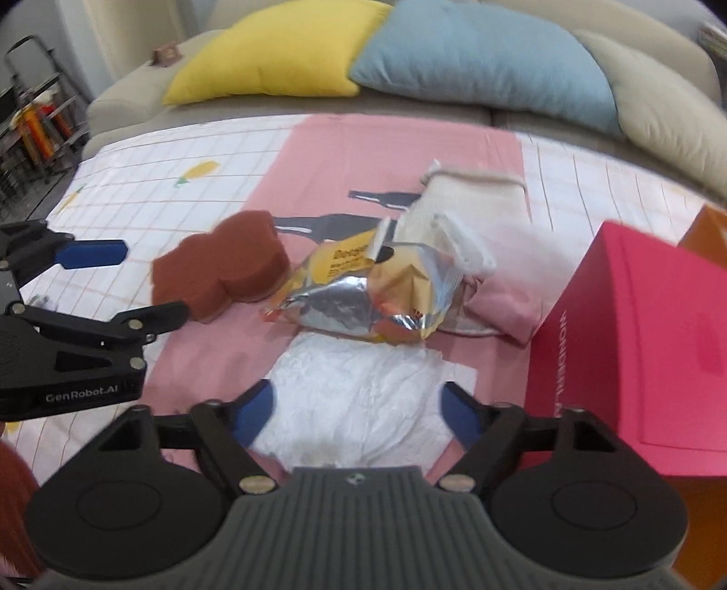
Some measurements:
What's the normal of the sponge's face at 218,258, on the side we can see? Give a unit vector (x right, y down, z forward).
(-0.06, -0.49, -0.87)

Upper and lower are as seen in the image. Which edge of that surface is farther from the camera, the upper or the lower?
upper

